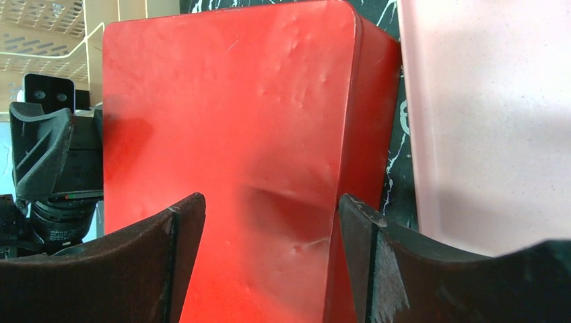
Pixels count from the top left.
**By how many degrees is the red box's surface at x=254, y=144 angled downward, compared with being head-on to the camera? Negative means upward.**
3

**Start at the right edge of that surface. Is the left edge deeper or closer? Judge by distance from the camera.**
deeper

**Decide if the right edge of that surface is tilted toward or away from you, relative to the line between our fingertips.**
toward

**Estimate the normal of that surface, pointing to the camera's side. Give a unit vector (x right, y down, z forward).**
[-0.47, 0.09, -0.88]

